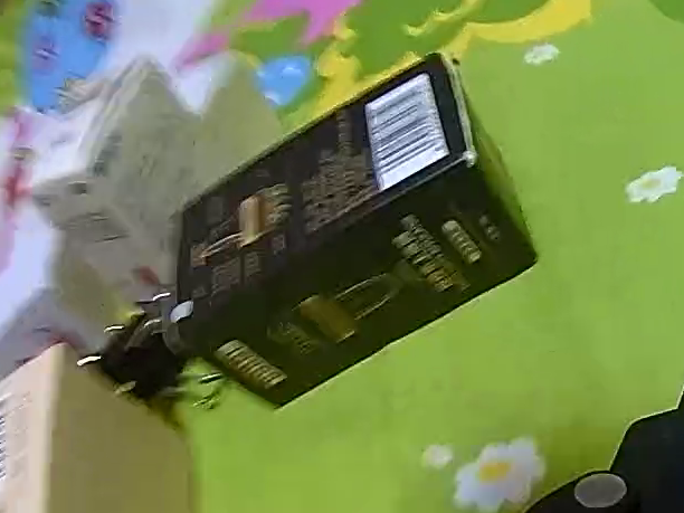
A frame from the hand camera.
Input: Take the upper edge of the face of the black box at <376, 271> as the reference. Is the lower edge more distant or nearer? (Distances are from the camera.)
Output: more distant
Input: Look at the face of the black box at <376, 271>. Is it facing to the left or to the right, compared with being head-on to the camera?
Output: right
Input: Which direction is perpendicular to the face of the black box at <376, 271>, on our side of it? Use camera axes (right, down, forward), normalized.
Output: [0.13, 0.71, -0.69]
